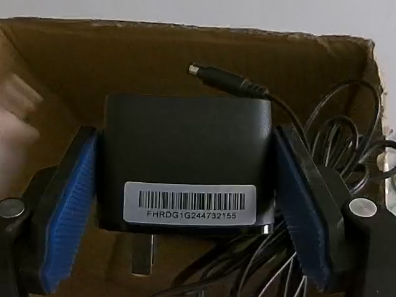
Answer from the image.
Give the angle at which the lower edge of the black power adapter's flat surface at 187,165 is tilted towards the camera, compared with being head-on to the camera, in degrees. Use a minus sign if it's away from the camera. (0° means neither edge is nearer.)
4

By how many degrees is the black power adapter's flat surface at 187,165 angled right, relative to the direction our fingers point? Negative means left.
1

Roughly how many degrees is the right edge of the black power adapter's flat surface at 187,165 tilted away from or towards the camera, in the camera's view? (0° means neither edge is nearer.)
away by 1 deg

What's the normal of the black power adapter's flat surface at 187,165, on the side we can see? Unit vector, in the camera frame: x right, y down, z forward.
[0.05, -0.10, -0.99]

